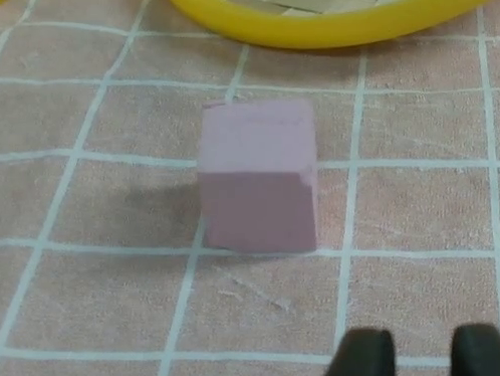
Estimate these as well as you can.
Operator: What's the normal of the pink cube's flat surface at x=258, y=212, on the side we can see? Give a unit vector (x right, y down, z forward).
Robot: [-0.11, 0.69, -0.71]
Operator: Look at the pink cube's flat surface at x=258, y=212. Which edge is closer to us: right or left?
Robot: Right.
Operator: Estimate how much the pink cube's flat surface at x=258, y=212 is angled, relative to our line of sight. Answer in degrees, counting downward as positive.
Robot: 46
